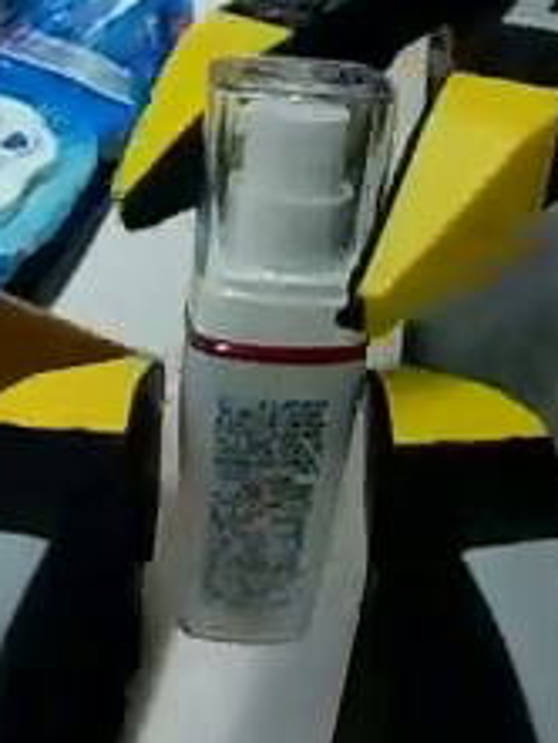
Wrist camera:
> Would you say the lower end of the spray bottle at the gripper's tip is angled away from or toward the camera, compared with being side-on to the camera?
Away from the camera
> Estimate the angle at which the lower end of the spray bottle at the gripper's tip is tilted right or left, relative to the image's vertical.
Left by 6°
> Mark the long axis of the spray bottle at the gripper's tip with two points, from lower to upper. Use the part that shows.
(243,643) and (301,62)
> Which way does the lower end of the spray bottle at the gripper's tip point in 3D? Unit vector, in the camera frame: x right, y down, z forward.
x=-0.08, y=0.86, z=0.50
